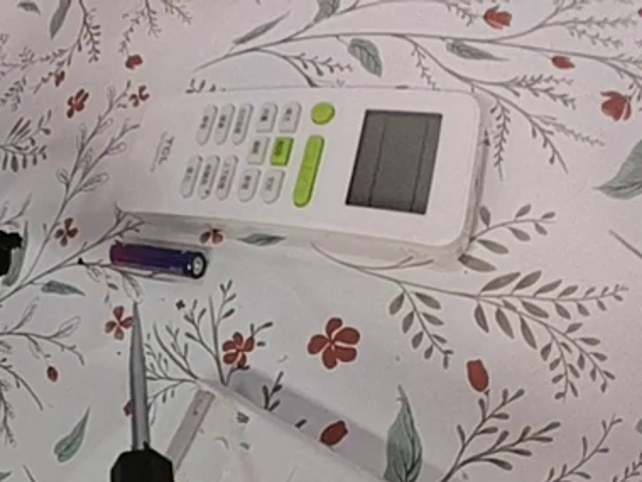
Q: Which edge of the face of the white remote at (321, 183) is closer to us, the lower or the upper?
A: Lower.
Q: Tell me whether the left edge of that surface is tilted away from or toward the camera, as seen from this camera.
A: Away.
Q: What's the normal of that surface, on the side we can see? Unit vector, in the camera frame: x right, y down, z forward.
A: (-0.34, -0.37, -0.87)
